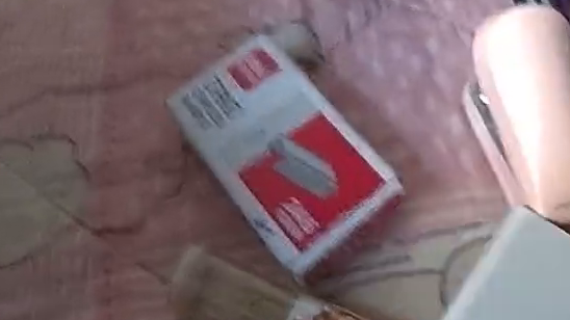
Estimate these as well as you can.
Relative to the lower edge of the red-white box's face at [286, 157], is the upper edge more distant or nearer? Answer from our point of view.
more distant
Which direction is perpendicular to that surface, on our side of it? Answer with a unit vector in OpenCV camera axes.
[-0.18, -0.49, -0.85]
